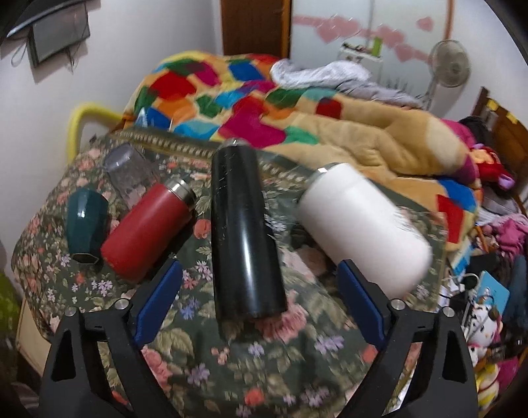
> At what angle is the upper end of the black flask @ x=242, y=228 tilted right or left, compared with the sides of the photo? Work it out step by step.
Ends: upper x=233, y=138; lower x=254, y=318
Result: 7° left.
